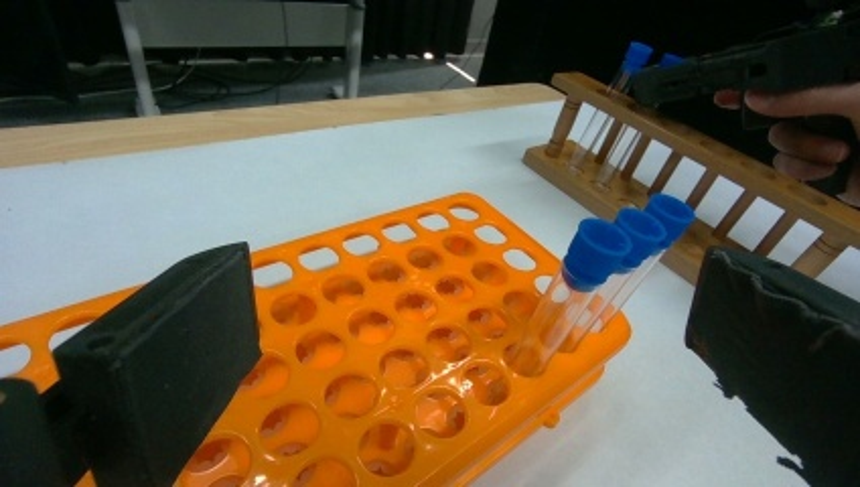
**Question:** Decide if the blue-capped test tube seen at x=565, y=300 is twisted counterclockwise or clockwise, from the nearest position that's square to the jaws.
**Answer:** clockwise

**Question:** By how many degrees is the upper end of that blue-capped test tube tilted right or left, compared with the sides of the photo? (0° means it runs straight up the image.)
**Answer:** right by 33°

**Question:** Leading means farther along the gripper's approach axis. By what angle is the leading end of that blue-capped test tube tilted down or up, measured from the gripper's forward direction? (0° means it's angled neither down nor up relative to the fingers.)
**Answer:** down by 62°

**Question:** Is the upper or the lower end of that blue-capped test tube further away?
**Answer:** lower

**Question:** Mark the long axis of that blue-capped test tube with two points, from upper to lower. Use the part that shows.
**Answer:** x=614, y=225 and x=518, y=373

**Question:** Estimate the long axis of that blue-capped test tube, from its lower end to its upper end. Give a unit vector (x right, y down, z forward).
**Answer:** [0.17, -0.69, -0.71]

